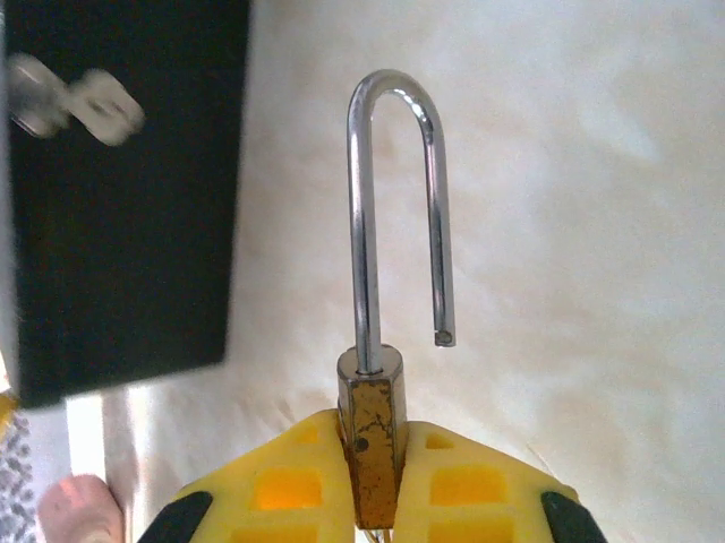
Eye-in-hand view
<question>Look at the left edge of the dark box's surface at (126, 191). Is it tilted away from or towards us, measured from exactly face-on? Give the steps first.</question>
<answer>Normal (right, down, forward): [0.70, 0.25, -0.67]
Result: towards</answer>
